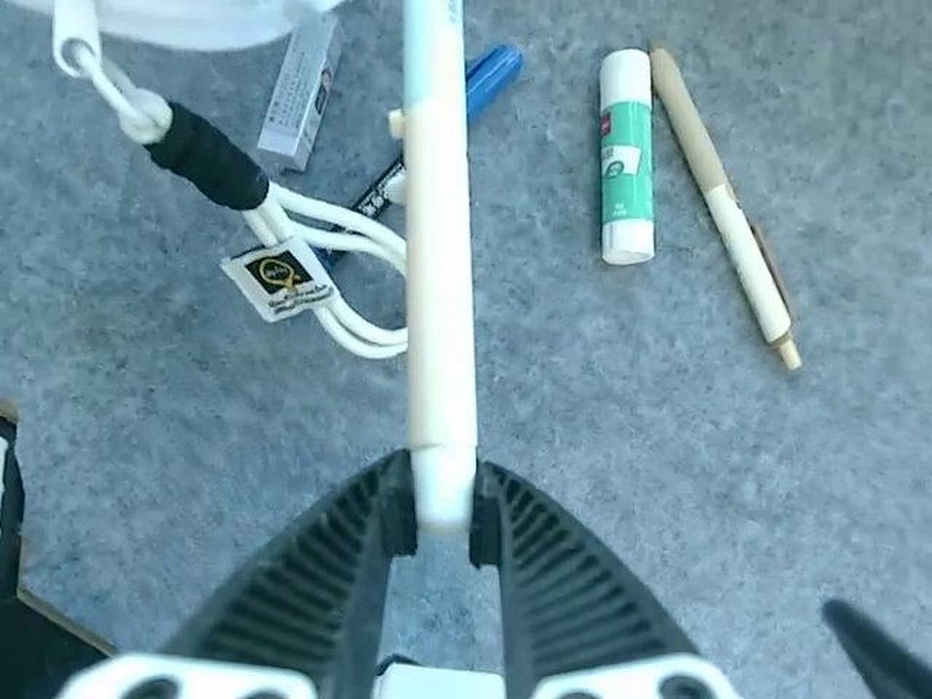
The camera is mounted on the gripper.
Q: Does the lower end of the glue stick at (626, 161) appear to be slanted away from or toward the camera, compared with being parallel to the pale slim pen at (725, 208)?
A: Toward
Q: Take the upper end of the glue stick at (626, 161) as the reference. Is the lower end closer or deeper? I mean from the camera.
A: Closer
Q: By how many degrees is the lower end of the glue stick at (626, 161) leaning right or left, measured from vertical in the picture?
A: Right by 2 degrees
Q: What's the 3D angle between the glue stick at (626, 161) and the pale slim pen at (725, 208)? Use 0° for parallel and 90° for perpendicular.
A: 22 degrees
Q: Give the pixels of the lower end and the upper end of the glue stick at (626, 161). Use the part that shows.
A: (629, 264) and (623, 50)
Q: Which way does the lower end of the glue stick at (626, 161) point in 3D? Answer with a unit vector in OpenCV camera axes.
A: (-0.01, 0.99, -0.15)
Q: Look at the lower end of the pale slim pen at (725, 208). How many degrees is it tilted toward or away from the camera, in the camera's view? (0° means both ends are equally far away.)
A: Toward by 9 degrees
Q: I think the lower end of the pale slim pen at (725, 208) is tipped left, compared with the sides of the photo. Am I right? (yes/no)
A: No
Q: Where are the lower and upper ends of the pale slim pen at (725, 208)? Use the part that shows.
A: (797, 367) and (651, 44)
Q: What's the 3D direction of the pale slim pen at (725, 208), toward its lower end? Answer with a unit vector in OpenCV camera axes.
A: (0.37, 0.92, -0.11)
